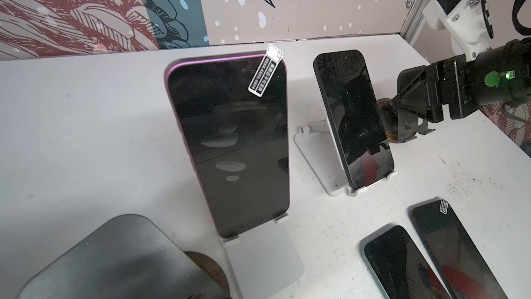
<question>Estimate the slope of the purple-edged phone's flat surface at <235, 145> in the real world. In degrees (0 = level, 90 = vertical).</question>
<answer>73°</answer>
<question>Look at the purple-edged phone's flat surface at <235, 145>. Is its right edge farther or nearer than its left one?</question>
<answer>farther</answer>
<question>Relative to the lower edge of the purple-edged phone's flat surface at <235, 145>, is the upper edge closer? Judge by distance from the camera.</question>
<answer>yes</answer>
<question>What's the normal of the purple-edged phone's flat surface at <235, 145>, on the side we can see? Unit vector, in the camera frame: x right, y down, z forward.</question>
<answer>(0.37, 0.51, -0.77)</answer>
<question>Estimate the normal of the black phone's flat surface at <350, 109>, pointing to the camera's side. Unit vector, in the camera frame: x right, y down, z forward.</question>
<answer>(0.25, -0.12, -0.96)</answer>
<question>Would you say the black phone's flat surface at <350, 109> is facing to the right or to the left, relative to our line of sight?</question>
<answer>to the right</answer>
